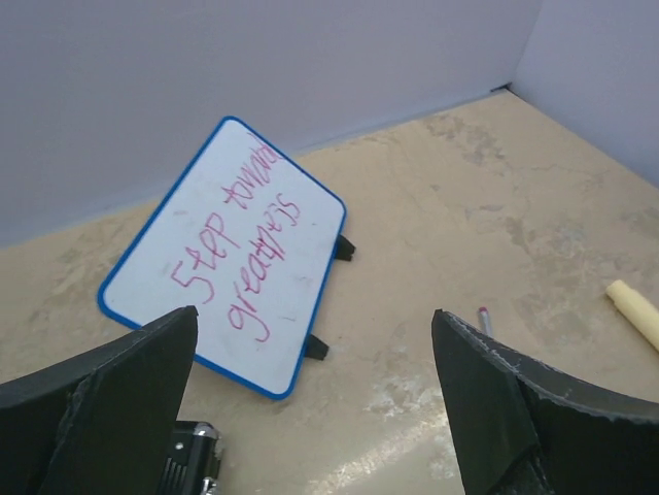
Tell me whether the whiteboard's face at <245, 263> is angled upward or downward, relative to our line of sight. Up.
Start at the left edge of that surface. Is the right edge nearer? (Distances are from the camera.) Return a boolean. False
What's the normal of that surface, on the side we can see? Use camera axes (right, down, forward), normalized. (0.61, -0.38, -0.69)
